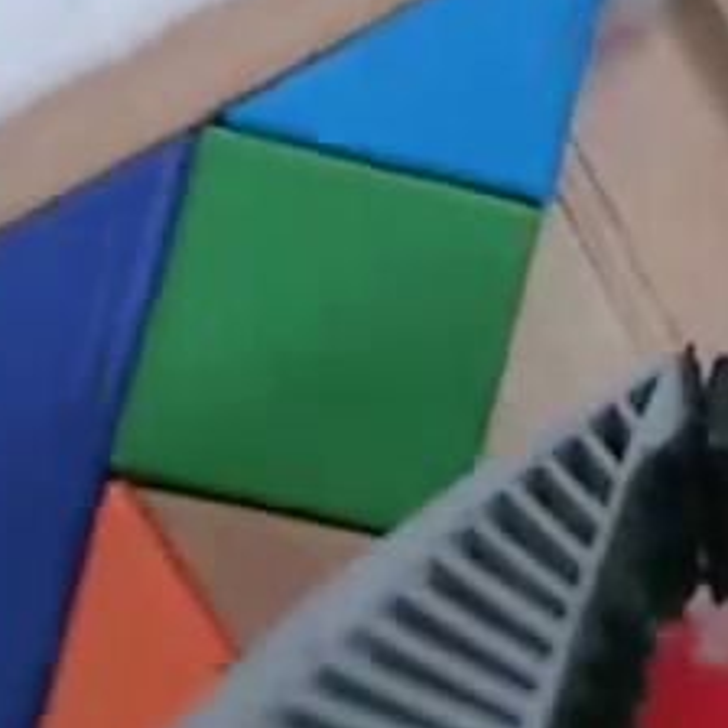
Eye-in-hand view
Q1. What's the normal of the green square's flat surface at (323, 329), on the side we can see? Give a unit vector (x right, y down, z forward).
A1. (-0.10, 0.12, -0.99)

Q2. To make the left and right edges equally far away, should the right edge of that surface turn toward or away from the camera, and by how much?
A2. turn it away from the camera by 7°

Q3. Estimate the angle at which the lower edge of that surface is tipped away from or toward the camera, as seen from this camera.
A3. away by 5°

